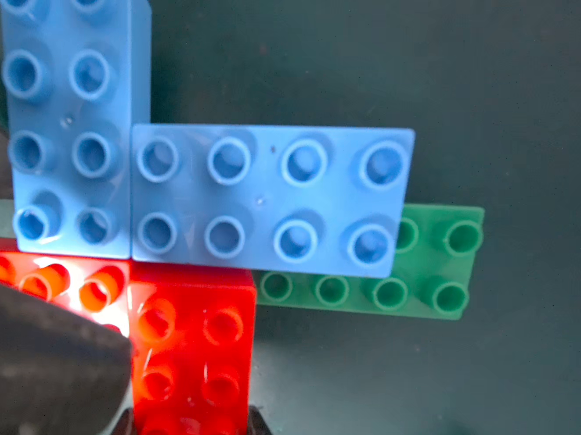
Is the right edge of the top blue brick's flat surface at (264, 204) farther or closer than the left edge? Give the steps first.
Normal (right, down, forward): (0.26, 0.04, -0.96)
Result: Farther
